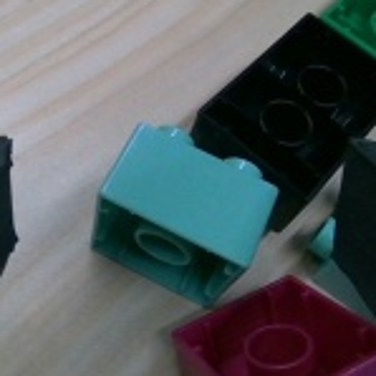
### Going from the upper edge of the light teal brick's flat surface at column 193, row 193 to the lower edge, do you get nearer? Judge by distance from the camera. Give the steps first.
Normal (right, down, forward): x=0.21, y=-0.42, z=-0.88
Result: yep

